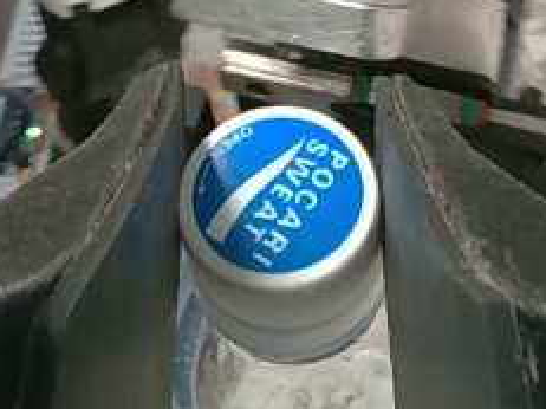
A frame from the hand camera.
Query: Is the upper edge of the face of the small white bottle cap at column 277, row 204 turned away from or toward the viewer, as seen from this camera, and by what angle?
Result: away by 19°
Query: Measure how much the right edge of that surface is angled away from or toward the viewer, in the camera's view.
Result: toward by 5°
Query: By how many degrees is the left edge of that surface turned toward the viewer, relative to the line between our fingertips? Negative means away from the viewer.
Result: -4
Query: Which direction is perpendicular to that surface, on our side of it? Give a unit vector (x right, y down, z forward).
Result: [-0.09, -0.32, -0.94]
